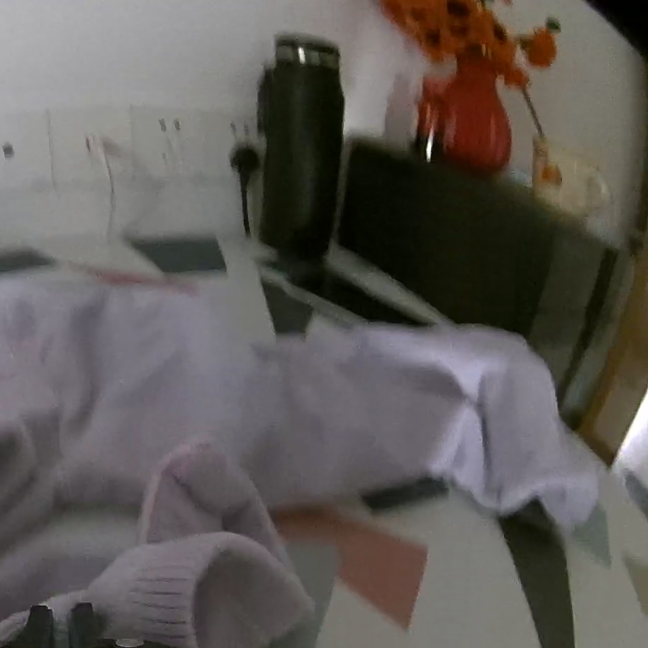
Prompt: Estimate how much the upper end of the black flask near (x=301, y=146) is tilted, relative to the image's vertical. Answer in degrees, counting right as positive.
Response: 3

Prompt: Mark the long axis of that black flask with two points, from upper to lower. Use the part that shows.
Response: (x=303, y=36) and (x=291, y=257)

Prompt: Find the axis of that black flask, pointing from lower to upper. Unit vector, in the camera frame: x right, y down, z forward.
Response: x=0.20, y=-0.90, z=-0.39

